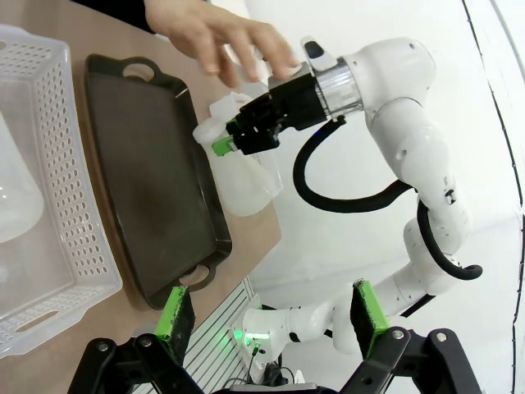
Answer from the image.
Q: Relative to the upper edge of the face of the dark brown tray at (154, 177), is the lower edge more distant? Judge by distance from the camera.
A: nope
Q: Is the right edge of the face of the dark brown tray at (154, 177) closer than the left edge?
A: nope
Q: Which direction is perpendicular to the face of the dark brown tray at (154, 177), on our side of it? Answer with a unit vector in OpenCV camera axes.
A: (0.91, -0.24, -0.35)
